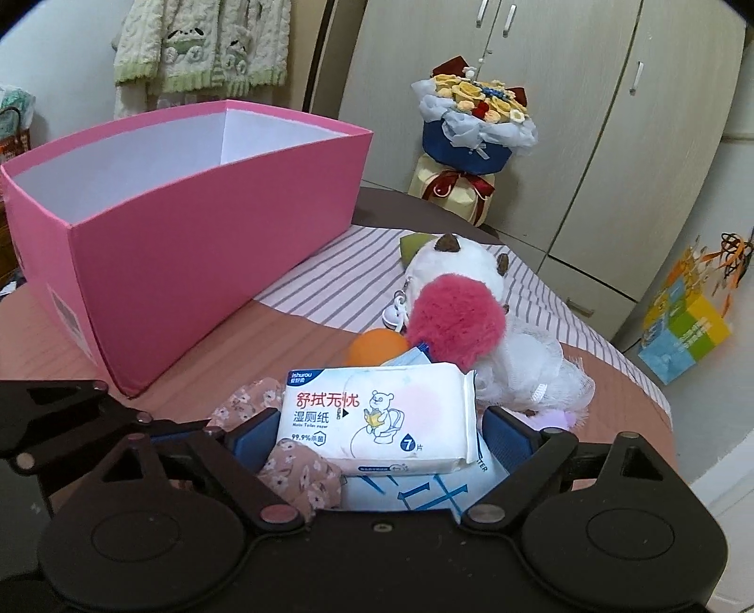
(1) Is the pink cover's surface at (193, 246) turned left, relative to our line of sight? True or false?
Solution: false
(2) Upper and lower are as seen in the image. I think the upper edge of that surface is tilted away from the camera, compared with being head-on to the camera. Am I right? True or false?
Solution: false
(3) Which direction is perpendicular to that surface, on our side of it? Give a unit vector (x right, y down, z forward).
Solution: [0.88, 0.43, -0.19]
